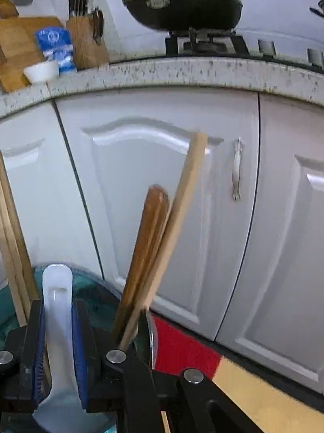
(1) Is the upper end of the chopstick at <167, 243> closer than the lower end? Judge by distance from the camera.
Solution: yes
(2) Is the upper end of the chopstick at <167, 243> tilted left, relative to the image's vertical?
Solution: no
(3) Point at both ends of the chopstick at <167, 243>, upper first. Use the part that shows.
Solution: <201, 132> and <119, 348>
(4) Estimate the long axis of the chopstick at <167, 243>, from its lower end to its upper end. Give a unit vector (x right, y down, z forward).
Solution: [0.31, -0.89, -0.32]
